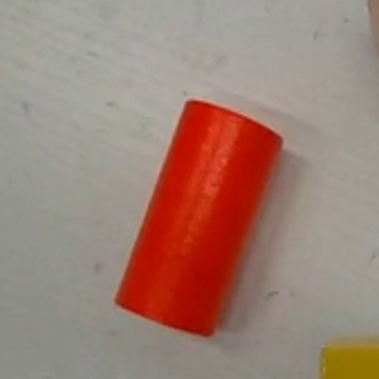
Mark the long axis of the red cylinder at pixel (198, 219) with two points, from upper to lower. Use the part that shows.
(232, 111) and (165, 325)
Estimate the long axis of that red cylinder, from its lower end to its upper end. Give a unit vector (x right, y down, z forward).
x=0.31, y=-0.95, z=-0.07
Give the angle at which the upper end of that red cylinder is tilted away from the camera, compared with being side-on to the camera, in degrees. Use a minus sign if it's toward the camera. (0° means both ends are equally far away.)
-6
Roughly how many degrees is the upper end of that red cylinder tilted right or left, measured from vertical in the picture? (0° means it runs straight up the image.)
Right by 17°.
